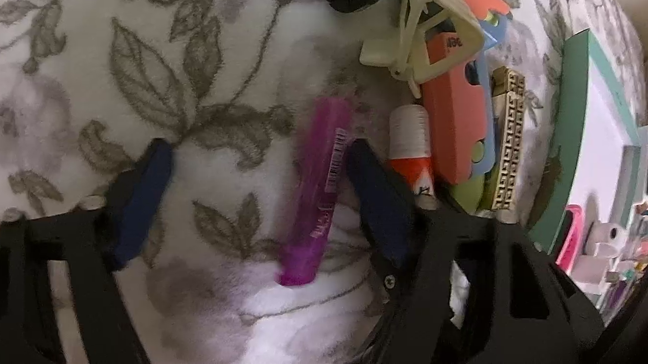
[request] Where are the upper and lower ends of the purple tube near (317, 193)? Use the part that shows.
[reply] (334, 97) and (294, 287)
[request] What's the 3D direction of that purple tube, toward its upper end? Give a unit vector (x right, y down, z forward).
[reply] [0.18, -0.98, -0.01]
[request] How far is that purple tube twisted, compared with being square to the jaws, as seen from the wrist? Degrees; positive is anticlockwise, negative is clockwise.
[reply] -15
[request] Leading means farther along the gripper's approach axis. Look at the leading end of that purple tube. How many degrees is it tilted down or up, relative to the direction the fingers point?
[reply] Up by 55°.
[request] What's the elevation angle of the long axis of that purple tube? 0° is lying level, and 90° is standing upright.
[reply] 3°.
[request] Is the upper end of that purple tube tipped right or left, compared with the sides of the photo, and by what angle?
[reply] Right by 12°.
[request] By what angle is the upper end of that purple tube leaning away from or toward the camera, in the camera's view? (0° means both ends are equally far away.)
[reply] Toward by 3°.
